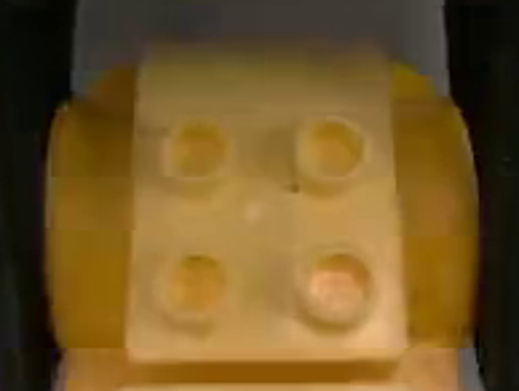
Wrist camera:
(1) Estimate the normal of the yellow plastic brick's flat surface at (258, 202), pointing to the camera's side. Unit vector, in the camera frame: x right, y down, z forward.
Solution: x=-0.03, y=-0.33, z=-0.94
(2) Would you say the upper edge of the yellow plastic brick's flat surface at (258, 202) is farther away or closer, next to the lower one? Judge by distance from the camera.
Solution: Farther away.
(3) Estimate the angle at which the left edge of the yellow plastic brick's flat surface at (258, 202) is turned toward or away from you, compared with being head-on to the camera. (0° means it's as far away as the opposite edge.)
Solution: 2° away.
